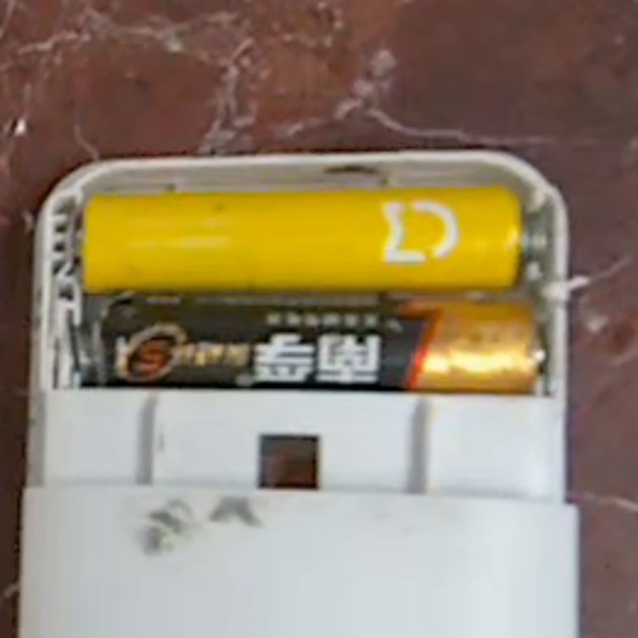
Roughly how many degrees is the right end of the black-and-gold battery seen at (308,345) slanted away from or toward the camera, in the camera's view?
Away by 6 degrees
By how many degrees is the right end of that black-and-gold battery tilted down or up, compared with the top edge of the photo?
0 degrees
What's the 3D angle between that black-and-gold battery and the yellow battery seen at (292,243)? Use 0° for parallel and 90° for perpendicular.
2 degrees
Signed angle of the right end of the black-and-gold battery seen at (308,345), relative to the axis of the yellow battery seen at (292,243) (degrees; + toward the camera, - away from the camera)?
-2
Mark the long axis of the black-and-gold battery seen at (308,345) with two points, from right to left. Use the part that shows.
(543,345) and (95,345)
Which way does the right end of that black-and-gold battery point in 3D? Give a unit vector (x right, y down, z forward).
(0.99, 0.01, 0.11)
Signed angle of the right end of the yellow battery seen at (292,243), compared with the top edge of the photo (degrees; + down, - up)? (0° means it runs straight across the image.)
-2
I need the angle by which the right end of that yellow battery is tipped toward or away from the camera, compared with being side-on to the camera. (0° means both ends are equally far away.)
Away by 4 degrees
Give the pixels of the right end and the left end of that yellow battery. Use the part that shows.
(525,237) and (79,250)
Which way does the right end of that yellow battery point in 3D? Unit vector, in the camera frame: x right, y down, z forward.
(1.00, 0.00, 0.08)
